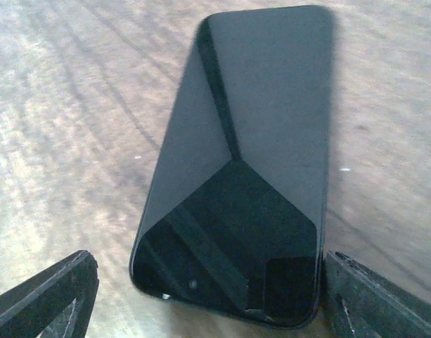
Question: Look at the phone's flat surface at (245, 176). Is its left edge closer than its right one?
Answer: No

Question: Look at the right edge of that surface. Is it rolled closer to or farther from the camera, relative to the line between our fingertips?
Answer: Closer

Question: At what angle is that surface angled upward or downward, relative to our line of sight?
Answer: 21° up

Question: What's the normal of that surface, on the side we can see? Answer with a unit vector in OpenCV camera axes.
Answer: (-0.24, -0.38, -0.89)

